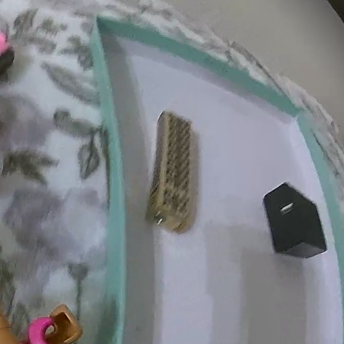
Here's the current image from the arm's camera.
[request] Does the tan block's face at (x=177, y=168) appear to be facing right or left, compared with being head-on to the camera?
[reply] Right.
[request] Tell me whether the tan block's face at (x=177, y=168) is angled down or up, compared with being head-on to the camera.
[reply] Up.
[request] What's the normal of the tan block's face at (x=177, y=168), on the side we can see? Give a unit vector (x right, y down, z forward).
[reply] [0.46, -0.54, -0.71]
